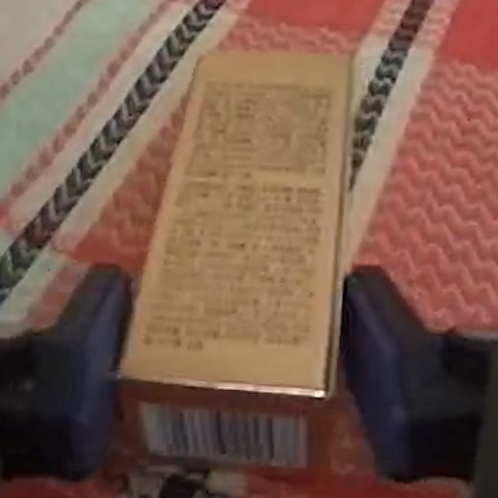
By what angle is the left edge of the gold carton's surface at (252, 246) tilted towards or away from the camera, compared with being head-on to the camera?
5° away from the camera

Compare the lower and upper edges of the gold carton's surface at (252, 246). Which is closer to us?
The lower edge

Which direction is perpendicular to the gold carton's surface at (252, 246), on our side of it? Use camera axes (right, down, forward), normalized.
[-0.06, -0.71, -0.70]

